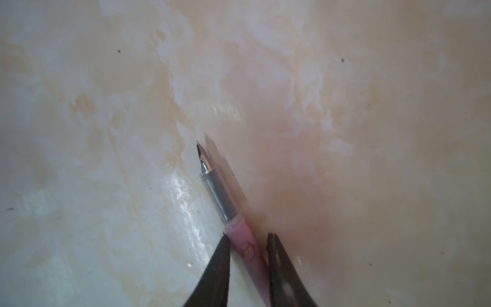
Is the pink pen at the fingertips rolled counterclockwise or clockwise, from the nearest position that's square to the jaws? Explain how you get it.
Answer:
Ends: upper x=195, y=144; lower x=274, y=303
Axis, lower to upper (right, down, forward): x=-0.47, y=-0.88, z=-0.01
Fingers: x=0.00, y=-0.49, z=0.87
Result: counterclockwise
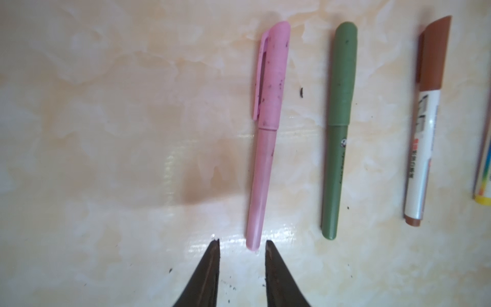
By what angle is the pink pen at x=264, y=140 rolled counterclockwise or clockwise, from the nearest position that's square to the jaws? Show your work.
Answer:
Ends: upper x=276, y=21; lower x=253, y=250
Axis, lower to upper (right, down, forward): x=0.09, y=-0.98, z=-0.18
Fingers: x=-0.03, y=-0.46, z=0.88
Result: clockwise by 5°
